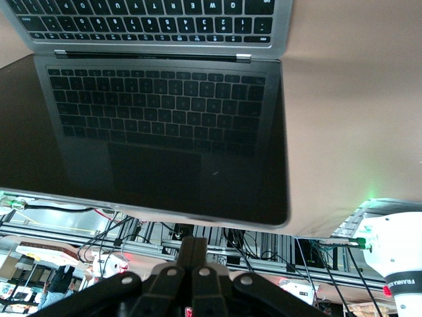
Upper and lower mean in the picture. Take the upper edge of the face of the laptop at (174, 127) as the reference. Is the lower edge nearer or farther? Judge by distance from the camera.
nearer
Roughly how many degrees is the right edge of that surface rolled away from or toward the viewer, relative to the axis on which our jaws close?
toward by 3°
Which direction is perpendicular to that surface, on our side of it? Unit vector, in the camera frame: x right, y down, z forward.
x=-0.05, y=-0.66, z=-0.75
